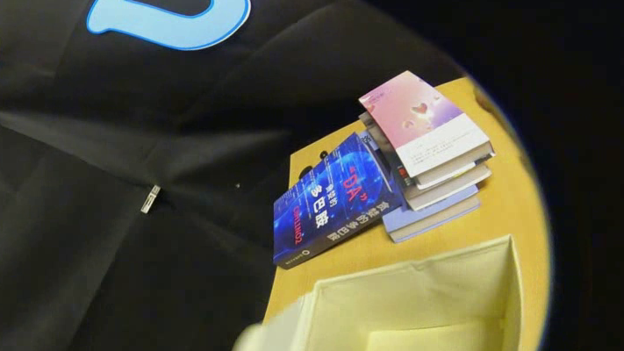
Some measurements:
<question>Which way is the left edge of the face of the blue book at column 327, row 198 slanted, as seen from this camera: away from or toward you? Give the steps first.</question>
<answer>Normal (right, down, forward): x=-0.75, y=-0.46, z=-0.47
Result: away from me</answer>
